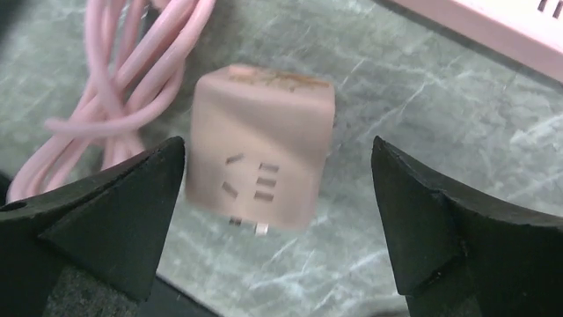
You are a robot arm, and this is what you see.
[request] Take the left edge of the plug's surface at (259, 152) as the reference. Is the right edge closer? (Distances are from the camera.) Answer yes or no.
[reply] yes
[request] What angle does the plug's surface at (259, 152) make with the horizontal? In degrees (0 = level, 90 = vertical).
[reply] 2°
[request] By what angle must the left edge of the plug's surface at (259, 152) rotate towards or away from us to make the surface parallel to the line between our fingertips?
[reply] turn it 5° towards us
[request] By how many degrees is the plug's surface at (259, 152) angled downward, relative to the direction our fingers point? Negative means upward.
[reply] -39
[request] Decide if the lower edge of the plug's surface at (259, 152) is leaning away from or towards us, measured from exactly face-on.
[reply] away
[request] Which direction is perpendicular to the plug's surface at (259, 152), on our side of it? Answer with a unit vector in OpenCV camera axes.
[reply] (-0.12, 0.34, -0.93)
